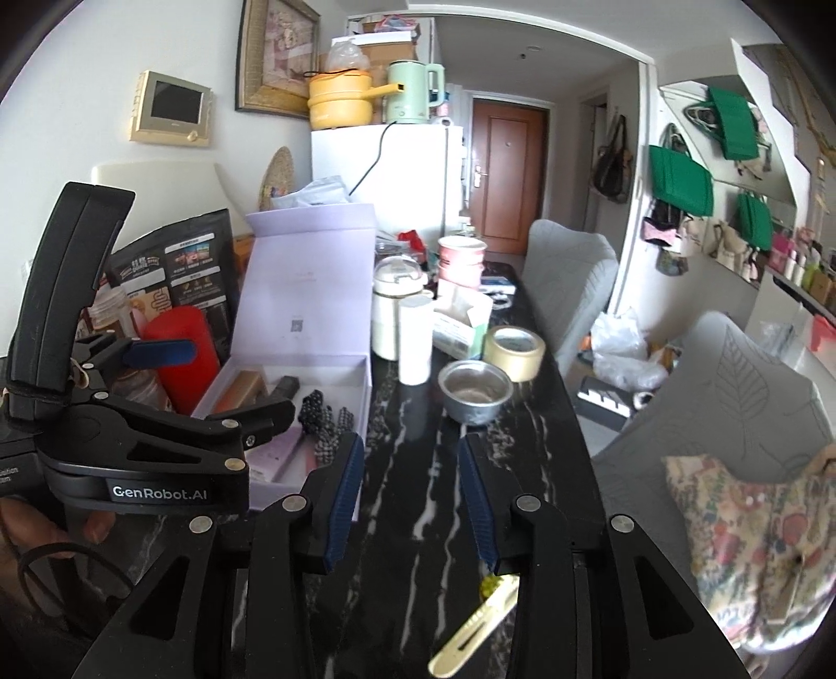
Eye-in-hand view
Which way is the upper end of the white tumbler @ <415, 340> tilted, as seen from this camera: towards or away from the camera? Towards the camera
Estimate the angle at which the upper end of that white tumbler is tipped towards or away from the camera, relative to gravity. 2 deg away from the camera
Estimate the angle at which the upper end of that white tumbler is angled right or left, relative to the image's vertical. 1 deg right
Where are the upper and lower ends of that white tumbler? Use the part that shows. <415, 294> and <414, 385>
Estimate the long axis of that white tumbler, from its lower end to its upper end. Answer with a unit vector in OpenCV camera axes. x=0.02, y=-0.86, z=-0.50
